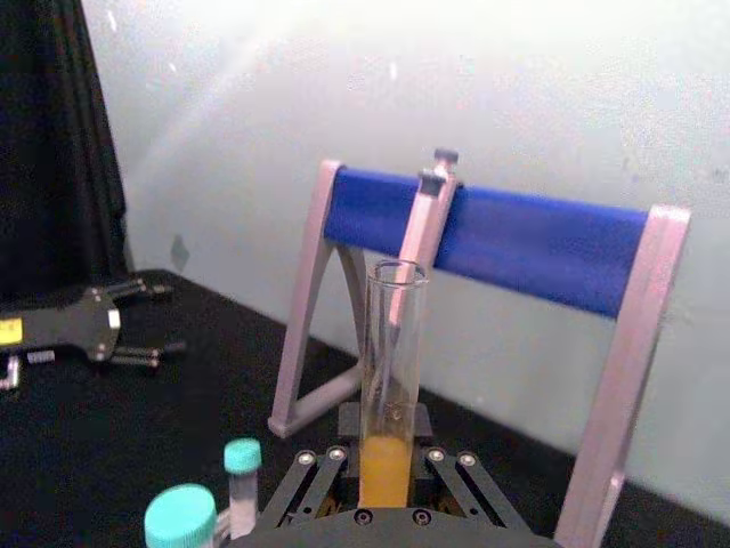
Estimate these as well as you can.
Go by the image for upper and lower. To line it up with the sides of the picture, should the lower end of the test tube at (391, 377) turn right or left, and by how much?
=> turn it right by 4°
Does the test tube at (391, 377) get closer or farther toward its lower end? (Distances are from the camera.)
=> farther
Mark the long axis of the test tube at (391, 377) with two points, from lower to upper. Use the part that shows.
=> (382, 508) and (399, 259)
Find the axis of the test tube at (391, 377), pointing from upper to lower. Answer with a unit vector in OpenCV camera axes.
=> (-0.04, 0.94, 0.35)
